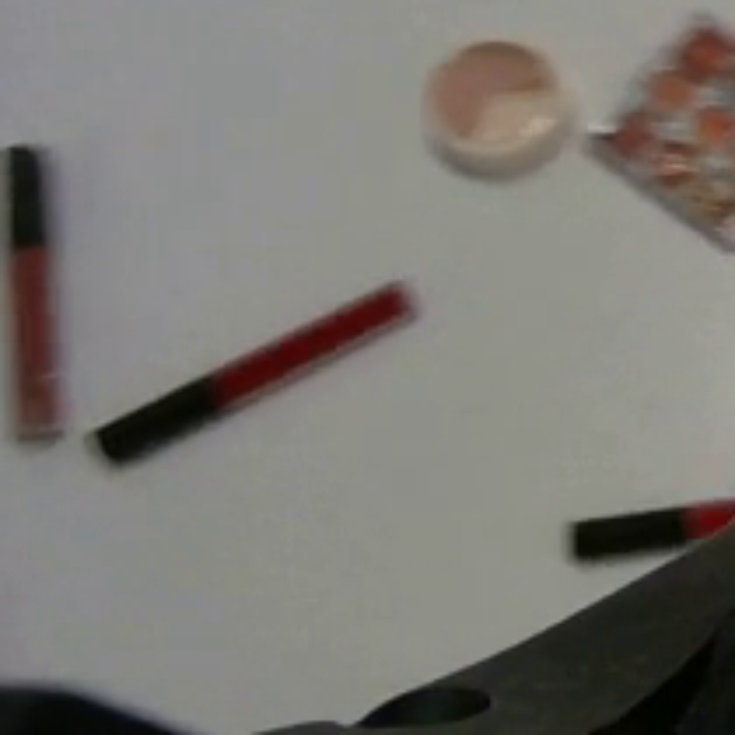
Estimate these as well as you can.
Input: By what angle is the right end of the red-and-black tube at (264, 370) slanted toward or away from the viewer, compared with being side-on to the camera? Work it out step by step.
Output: Ends: right (409, 294); left (101, 454)
Axis, left to right (right, down, forward): (0.85, -0.50, -0.14)
Result: Toward by 11 degrees.
